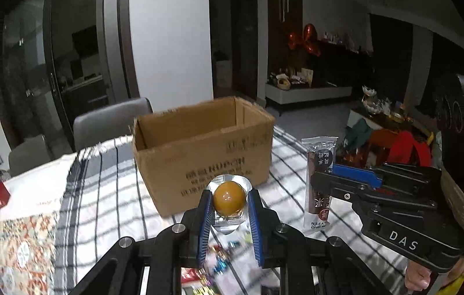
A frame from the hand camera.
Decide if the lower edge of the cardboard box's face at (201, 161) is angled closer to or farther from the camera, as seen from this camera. farther from the camera
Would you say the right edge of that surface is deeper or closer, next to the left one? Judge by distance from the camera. deeper
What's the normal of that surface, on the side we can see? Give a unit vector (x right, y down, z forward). x=0.42, y=0.50, z=-0.76
